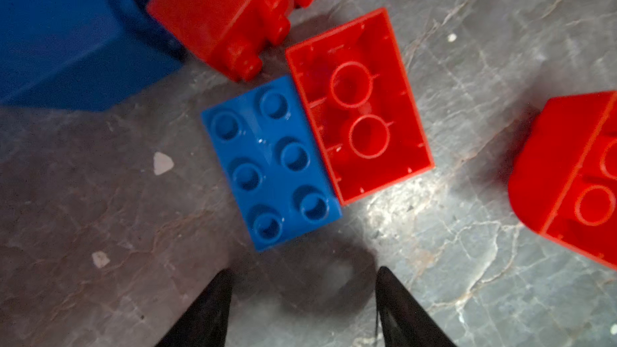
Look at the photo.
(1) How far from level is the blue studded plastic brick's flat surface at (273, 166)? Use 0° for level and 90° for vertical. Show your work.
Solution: Normal (right, down, forward): (0.02, 0.15, -0.99)
Up: (0.04, 0.20, -0.98)
Result: 3°
